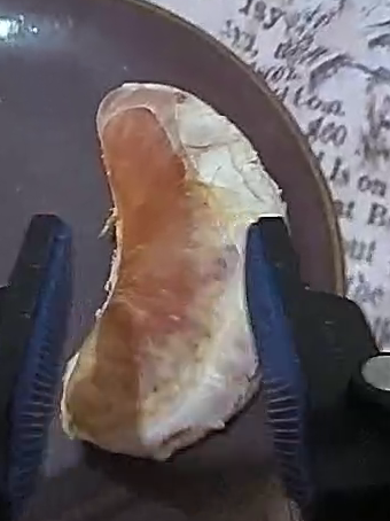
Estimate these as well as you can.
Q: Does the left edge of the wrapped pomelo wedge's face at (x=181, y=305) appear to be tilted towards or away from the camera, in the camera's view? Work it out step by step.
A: Normal (right, down, forward): x=-0.40, y=-0.40, z=-0.83
Result: Away from the camera.
